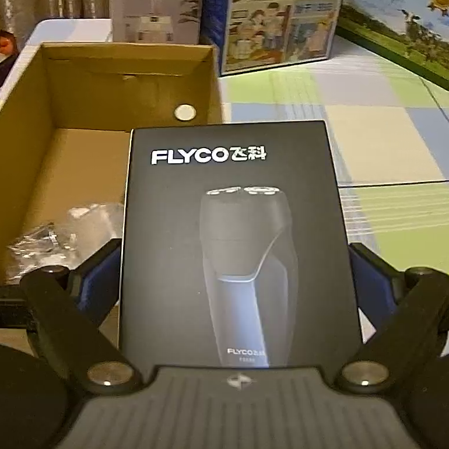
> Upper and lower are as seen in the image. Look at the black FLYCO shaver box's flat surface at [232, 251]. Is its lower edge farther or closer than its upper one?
Closer
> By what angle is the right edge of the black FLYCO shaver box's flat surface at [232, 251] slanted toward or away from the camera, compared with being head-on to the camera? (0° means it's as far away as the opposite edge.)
Away from the camera by 1 degree
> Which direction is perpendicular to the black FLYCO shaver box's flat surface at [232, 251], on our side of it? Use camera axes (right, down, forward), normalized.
[0.00, -0.39, -0.92]
